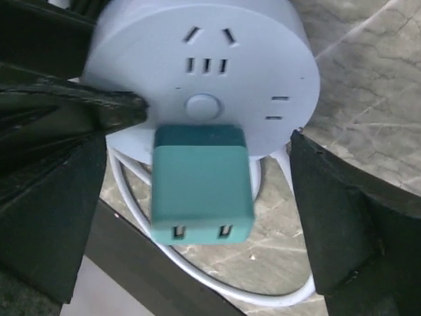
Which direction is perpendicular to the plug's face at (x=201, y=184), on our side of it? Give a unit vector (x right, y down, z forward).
[0.01, -0.50, -0.86]
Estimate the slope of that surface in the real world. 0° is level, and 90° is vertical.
72 degrees
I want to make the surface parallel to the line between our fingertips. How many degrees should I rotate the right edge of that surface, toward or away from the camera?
Turn it 1 degree toward the camera
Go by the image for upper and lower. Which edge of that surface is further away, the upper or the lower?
The upper edge
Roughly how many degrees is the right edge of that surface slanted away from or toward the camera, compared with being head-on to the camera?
0 degrees
